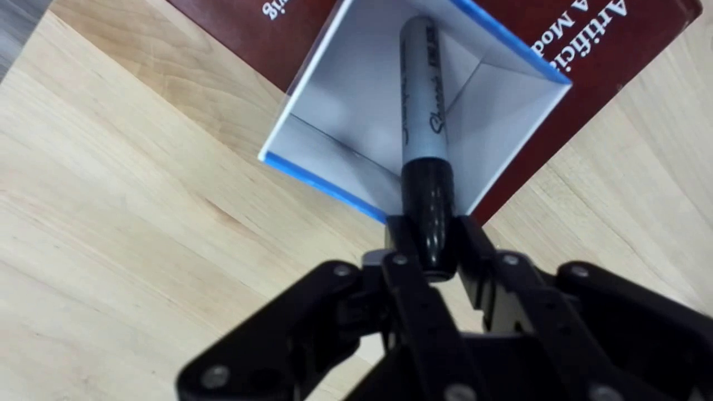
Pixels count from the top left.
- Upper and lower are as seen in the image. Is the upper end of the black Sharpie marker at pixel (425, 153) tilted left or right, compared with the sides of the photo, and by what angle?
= Left by 4°.
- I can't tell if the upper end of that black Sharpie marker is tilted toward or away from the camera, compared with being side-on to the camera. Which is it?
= Away from the camera.
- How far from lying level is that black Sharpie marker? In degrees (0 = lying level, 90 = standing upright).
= 49°.
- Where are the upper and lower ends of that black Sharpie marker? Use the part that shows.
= (415, 17) and (434, 281)
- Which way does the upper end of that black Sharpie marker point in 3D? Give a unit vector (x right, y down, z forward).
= x=0.01, y=-0.90, z=0.44
